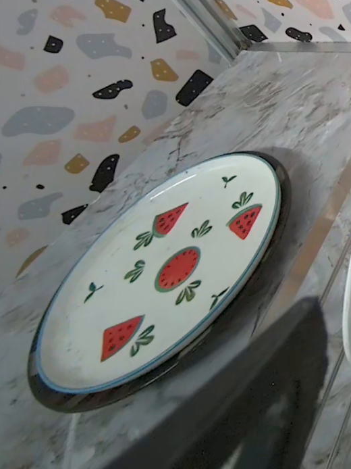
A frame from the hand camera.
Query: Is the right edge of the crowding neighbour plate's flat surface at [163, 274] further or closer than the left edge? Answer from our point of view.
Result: Closer
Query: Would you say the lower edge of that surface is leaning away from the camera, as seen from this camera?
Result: No
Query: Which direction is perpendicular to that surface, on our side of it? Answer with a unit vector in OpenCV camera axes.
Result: [-0.64, -0.55, -0.54]
